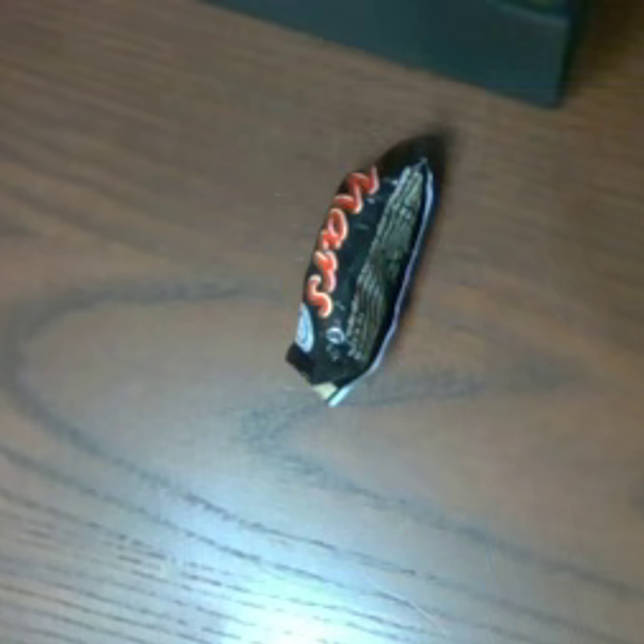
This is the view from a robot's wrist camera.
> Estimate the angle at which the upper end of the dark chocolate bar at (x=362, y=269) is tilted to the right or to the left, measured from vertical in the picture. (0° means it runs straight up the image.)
To the right by 19 degrees.
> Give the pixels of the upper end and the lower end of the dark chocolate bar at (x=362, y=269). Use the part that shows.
(x=409, y=132) and (x=318, y=399)
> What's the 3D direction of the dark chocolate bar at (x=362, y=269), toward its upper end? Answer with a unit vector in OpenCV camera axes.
(0.33, -0.94, -0.04)
